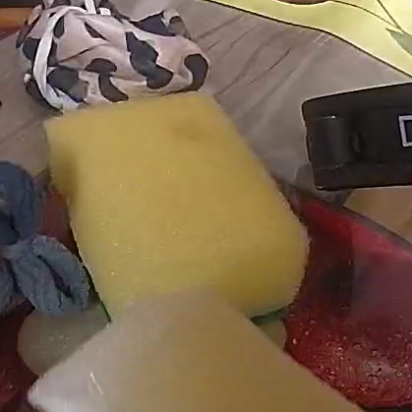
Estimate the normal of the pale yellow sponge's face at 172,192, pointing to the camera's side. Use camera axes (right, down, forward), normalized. x=0.08, y=-0.69, z=-0.72
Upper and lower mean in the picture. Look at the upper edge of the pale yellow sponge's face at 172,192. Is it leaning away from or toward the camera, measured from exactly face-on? Away from the camera.
